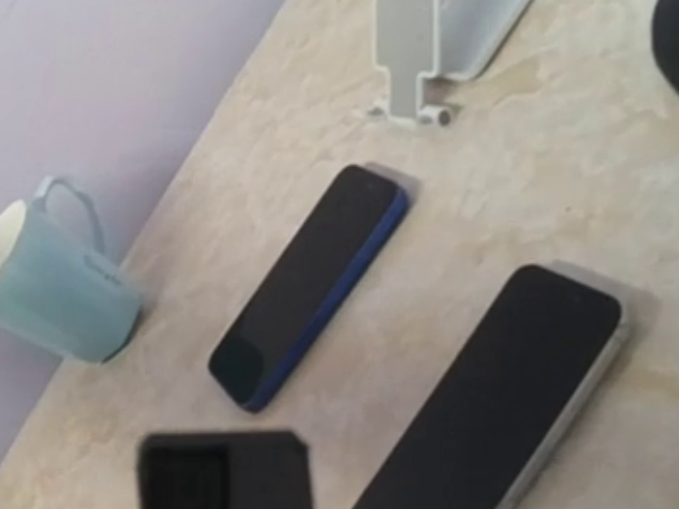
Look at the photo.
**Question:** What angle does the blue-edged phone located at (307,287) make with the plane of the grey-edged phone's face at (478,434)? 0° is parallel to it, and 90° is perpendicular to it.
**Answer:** 0 degrees.

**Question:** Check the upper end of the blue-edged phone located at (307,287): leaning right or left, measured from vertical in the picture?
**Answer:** Right.

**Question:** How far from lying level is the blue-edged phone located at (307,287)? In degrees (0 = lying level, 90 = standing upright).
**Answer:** 1 degree.

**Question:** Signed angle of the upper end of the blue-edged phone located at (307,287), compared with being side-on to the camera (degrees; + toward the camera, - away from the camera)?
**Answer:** 0

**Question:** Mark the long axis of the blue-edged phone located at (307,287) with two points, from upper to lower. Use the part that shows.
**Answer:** (386,176) and (228,398)

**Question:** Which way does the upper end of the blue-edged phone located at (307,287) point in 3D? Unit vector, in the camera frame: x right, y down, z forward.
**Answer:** x=0.58, y=-0.82, z=0.04

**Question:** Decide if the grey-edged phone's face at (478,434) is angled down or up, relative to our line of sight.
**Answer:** Up.

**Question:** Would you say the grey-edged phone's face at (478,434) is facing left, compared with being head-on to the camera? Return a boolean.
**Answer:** True

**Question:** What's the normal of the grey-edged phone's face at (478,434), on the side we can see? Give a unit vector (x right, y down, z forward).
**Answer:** x=-0.68, y=-0.50, z=-0.53

